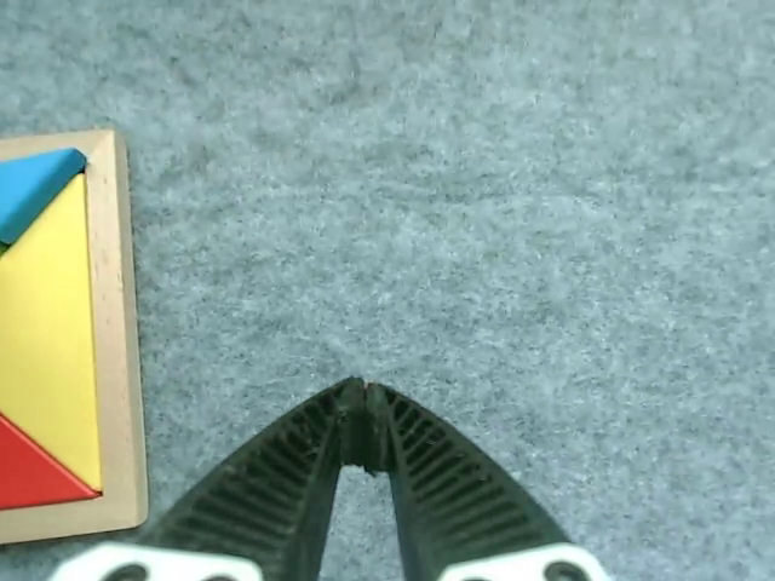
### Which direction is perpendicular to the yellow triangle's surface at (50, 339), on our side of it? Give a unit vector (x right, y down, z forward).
x=0.05, y=-0.12, z=-0.99

